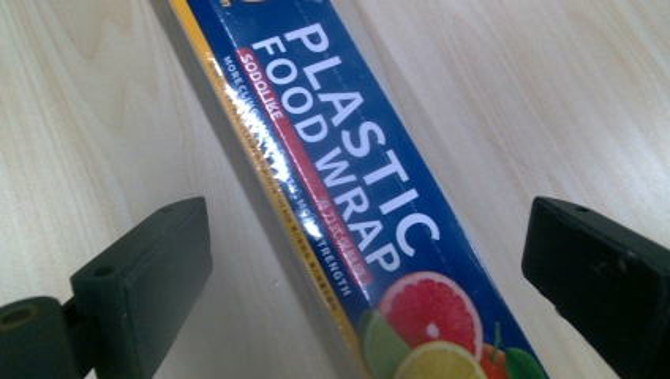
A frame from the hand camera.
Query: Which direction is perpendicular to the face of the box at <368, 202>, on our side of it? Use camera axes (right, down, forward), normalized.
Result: (0.08, -0.21, -0.97)
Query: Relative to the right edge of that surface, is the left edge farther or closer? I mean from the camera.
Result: closer
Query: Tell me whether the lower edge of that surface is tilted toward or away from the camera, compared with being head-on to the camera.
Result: toward
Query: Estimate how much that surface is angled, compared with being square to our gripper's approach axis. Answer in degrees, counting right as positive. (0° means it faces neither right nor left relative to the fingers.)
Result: 5
